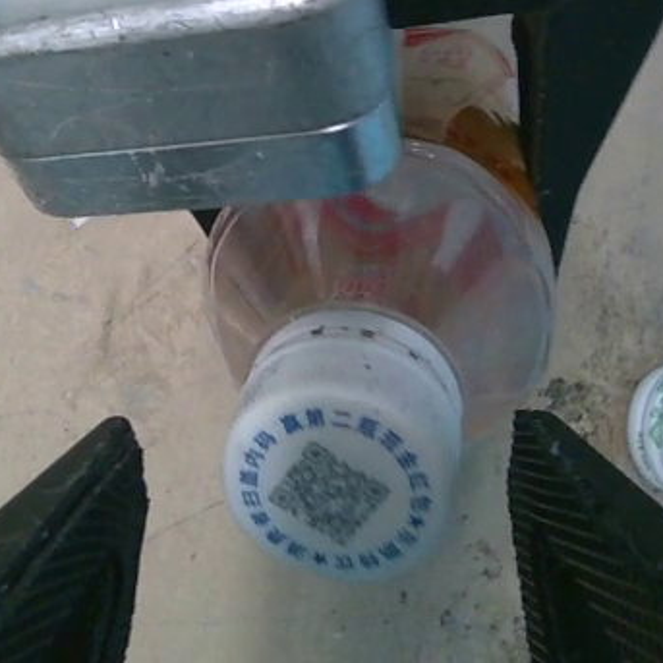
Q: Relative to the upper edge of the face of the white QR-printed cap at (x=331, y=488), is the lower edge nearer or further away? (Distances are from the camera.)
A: further away
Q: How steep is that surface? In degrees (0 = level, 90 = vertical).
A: 41°
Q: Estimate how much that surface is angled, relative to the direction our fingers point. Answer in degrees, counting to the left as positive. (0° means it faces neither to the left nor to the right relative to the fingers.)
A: 9
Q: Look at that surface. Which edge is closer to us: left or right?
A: the right edge
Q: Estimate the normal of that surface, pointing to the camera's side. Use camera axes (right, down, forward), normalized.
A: [-0.16, 0.45, -0.88]
